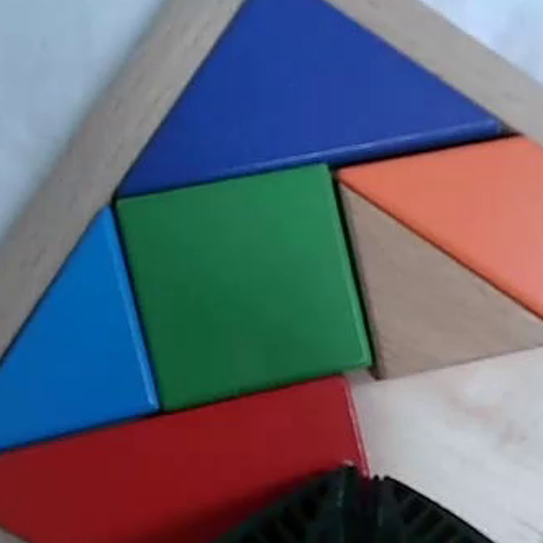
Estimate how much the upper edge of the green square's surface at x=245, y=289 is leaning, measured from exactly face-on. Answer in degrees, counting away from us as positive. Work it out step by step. Normal (right, down, forward): [-0.01, -0.14, -0.99]
Result: 6
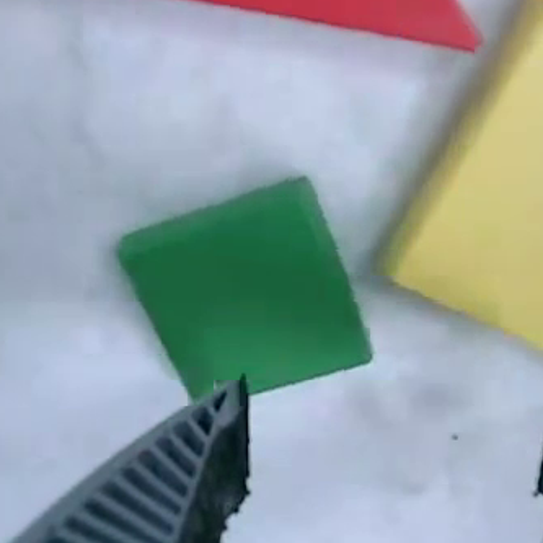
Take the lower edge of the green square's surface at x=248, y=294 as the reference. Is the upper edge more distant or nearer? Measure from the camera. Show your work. Normal (right, down, forward): [-0.04, 0.48, -0.88]
Result: nearer
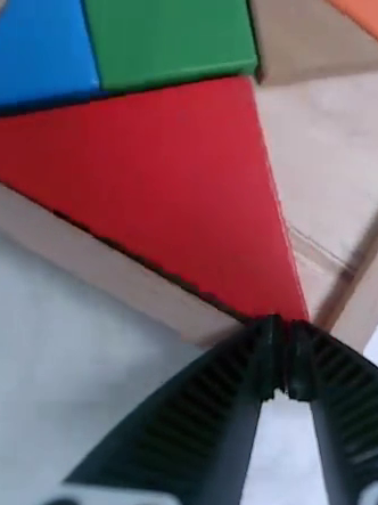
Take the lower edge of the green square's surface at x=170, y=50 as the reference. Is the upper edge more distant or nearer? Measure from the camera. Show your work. Normal (right, down, forward): [-0.02, -0.09, -1.00]
Result: more distant
